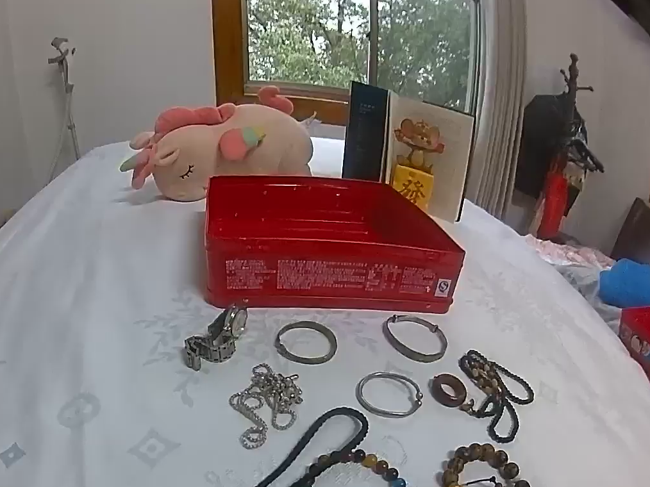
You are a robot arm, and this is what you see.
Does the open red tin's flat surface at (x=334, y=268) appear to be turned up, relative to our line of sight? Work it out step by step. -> Normal (right, down, forward): (0.22, 0.38, -0.90)
Result: nope
